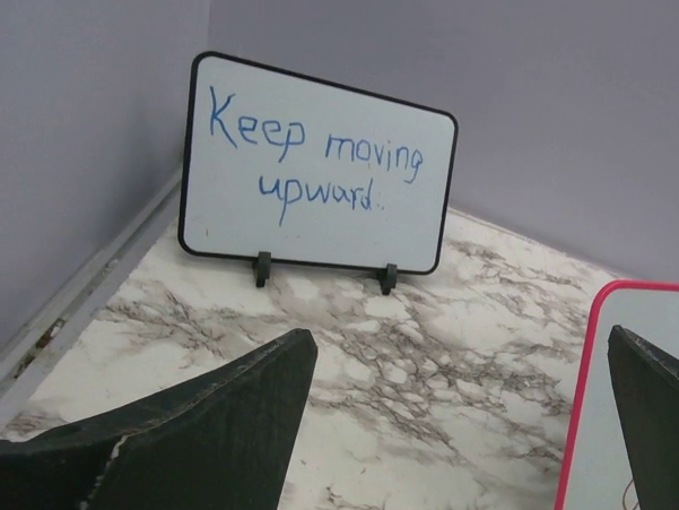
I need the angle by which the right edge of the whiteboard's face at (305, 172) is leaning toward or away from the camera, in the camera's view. 8° away.
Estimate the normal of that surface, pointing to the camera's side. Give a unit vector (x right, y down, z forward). [0.19, 0.15, -0.97]
